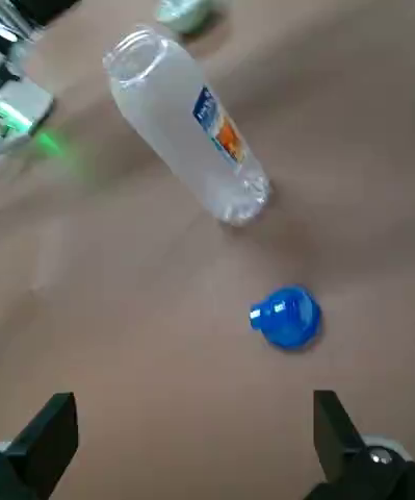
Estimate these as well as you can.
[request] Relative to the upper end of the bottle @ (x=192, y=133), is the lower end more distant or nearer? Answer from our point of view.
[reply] more distant
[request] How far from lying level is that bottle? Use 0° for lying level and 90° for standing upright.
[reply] 89°
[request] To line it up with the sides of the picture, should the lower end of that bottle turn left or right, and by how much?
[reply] turn it left by 37°
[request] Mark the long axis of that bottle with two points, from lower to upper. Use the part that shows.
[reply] (x=255, y=216) and (x=121, y=40)
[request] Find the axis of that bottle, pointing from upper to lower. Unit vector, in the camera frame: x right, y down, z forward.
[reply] x=0.51, y=0.50, z=0.70
